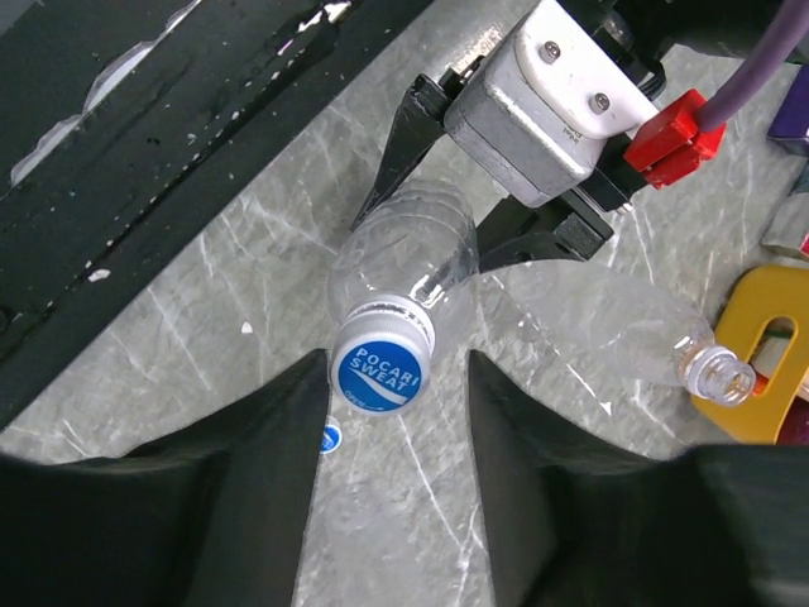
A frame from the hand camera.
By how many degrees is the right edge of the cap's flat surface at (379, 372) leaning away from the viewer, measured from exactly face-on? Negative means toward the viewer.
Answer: -4
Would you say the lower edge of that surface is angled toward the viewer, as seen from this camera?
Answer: No.
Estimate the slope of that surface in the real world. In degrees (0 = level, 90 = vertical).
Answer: 19°.
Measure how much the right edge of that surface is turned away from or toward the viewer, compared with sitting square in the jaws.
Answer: Away by 1°.
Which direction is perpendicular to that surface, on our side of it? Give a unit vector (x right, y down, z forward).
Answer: [-0.01, 0.39, -0.92]
